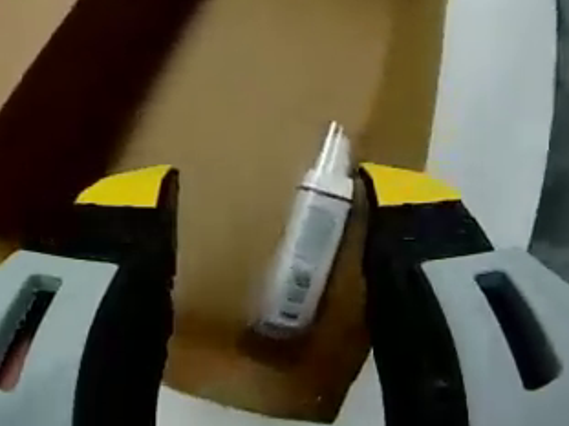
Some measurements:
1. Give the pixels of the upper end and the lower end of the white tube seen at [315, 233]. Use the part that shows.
[344, 123] and [280, 338]
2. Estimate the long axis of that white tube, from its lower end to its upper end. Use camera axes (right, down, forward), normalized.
x=0.28, y=-0.94, z=0.17
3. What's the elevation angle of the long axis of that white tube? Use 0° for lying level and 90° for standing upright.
2°
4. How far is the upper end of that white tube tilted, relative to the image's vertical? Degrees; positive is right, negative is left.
16
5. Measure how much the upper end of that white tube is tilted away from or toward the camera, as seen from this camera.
9° away
